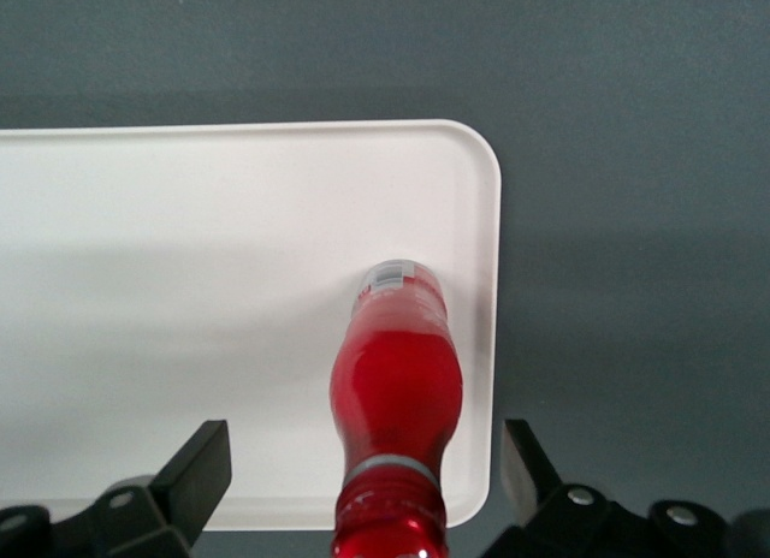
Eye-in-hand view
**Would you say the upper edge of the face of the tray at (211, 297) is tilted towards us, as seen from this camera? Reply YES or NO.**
YES

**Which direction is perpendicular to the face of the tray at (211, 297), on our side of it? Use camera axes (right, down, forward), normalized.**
(-0.01, 0.27, -0.96)

